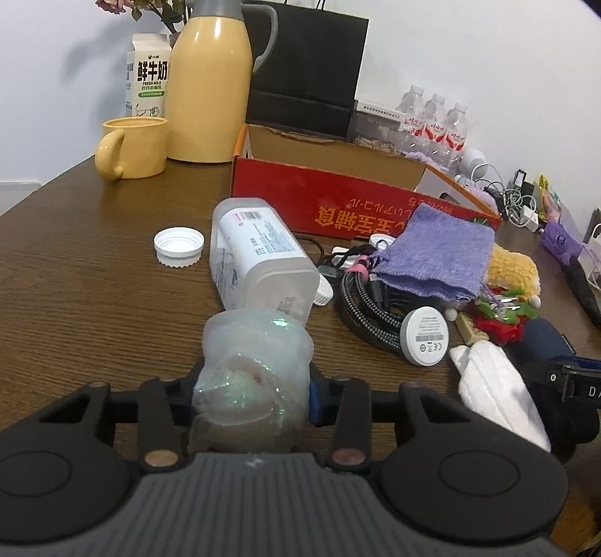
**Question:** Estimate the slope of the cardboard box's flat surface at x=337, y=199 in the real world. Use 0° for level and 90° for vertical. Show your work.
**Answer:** Normal (right, down, forward): x=0.09, y=0.61, z=-0.79
Up: x=0.21, y=-0.81, z=-0.55
Result: 88°.

